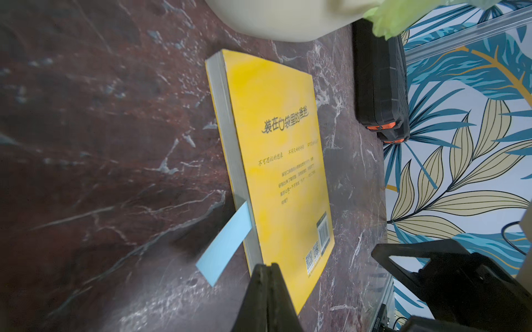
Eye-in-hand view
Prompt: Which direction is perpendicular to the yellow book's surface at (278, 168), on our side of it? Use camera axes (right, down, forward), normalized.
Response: [0.76, -0.05, -0.65]

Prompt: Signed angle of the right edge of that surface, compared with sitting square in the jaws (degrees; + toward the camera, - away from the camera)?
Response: -50

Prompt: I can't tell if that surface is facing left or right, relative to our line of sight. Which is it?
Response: right

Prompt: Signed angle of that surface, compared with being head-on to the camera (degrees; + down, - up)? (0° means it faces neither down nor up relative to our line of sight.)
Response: -4

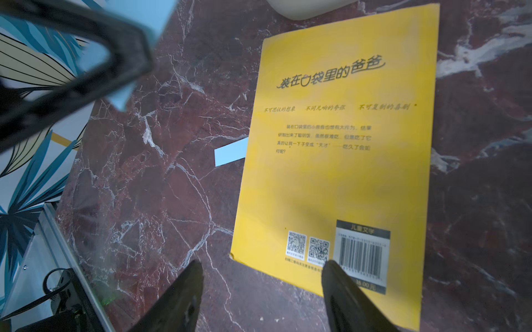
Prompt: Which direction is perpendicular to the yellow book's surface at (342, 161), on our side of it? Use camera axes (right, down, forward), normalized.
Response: [-0.40, -0.14, -0.91]

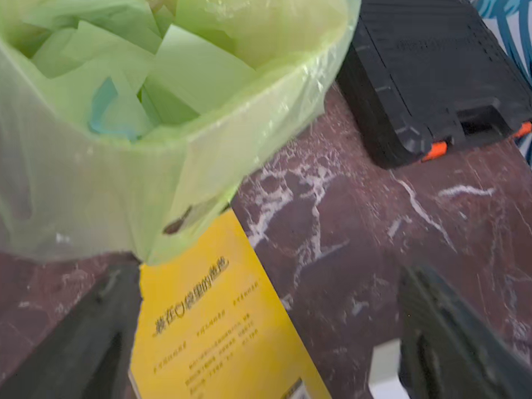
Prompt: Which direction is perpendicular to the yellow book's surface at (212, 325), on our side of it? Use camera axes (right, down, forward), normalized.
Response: [0.40, -0.31, -0.86]

